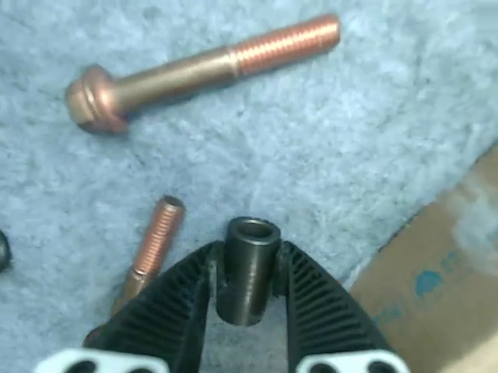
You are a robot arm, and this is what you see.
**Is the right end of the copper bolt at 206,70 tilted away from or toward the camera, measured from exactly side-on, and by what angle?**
6° toward.

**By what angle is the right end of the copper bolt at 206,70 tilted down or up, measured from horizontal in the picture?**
17° up.

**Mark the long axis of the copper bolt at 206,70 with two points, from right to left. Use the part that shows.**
339,29 and 69,112

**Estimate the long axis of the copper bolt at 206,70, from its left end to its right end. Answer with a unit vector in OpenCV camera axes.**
x=0.96, y=-0.28, z=-0.07

